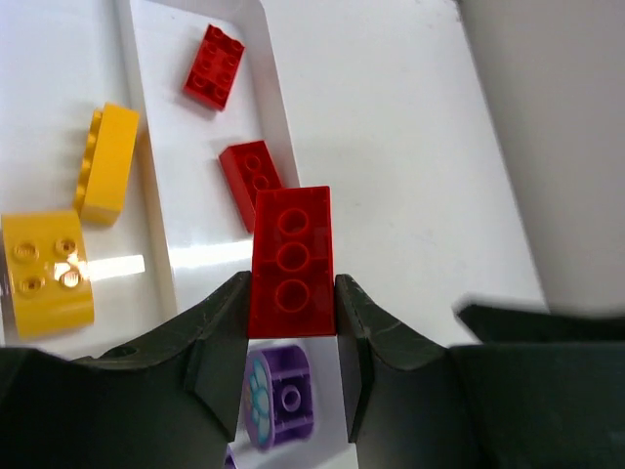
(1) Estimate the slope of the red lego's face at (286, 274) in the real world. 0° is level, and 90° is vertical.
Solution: 41°
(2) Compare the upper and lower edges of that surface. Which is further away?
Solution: the upper edge
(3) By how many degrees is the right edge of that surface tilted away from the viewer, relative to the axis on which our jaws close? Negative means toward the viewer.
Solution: -3
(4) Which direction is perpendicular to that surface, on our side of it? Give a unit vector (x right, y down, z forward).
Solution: x=-0.06, y=-0.44, z=-0.89
